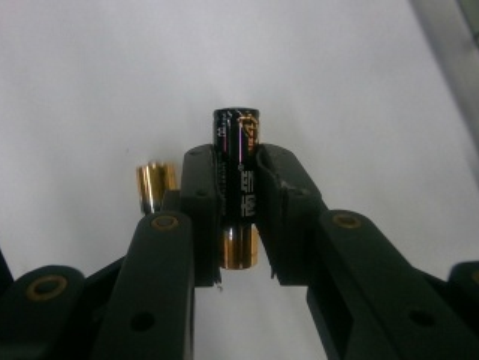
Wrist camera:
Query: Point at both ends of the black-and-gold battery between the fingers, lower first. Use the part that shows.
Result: <239, 269> and <239, 108>
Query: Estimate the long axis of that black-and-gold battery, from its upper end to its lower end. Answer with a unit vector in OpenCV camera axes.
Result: x=0.00, y=0.99, z=0.11
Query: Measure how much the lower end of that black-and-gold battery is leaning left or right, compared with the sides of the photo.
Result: 0 degrees
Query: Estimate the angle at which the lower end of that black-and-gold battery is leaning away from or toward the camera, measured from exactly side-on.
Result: 8 degrees away
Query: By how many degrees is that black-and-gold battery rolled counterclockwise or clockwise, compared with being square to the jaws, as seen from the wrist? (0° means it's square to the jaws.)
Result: 1 degree counterclockwise
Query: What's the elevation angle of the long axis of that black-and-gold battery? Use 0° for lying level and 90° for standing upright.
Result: 2 degrees
